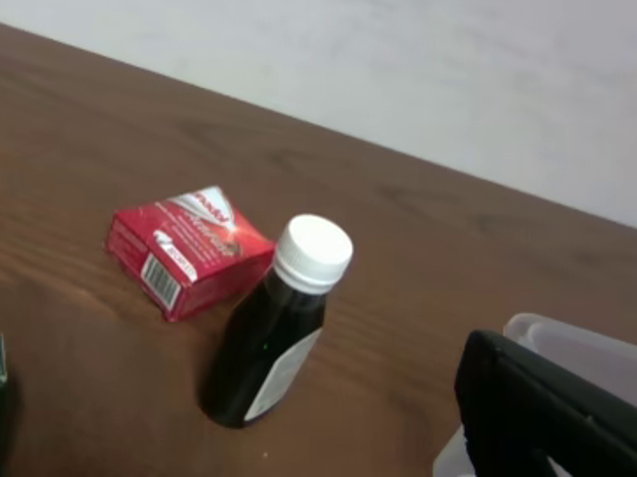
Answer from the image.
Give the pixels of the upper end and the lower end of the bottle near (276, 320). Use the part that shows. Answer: (328, 220) and (221, 425)
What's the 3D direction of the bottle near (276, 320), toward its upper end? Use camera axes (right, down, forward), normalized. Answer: [0.42, -0.81, -0.41]
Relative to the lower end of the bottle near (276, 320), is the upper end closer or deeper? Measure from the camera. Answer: Closer.
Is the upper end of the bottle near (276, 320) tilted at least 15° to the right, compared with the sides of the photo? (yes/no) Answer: Yes.
